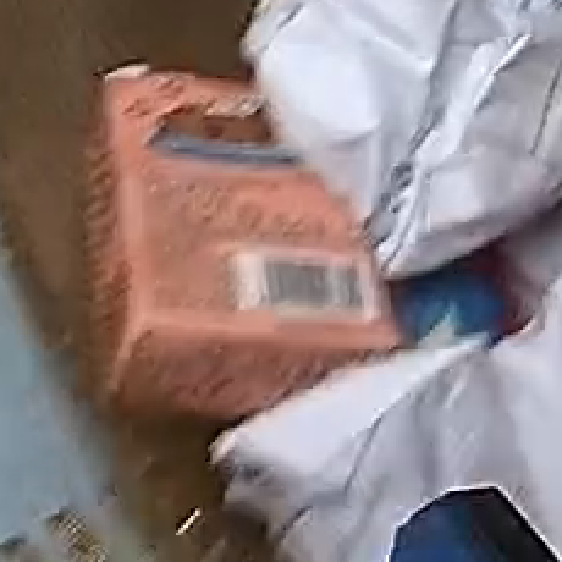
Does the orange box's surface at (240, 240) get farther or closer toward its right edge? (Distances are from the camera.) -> Farther
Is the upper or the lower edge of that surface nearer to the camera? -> Lower
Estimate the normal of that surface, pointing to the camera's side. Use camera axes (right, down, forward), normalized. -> (0.36, -0.64, -0.68)
